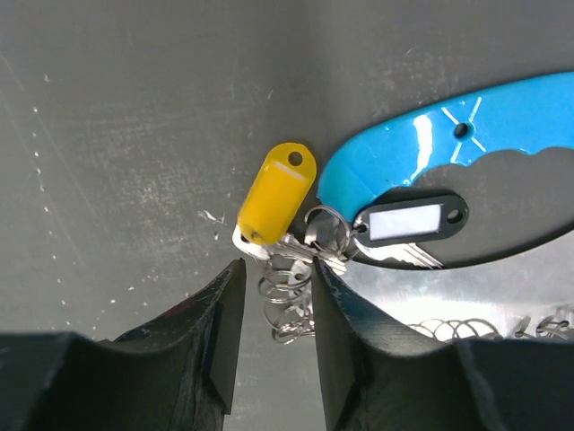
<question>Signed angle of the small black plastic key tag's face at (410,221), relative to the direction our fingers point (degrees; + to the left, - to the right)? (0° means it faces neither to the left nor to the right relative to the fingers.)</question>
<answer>2</answer>
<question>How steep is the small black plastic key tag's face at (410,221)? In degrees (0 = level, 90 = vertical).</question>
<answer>5 degrees.</answer>
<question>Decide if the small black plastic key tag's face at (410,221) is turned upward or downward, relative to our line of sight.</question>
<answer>Downward.</answer>
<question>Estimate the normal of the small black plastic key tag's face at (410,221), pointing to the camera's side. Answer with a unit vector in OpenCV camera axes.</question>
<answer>(-0.03, 0.45, -0.89)</answer>
